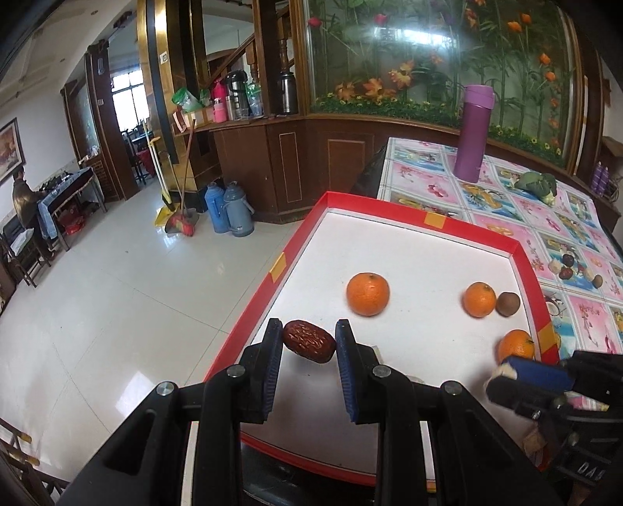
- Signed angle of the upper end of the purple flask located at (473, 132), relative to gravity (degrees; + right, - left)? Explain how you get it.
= Ends: upper (477, 83); lower (464, 180)
Axis, lower to upper (right, down, forward): [-0.07, -0.76, -0.64]
Up: [0.00, -0.76, -0.65]
Result: -4
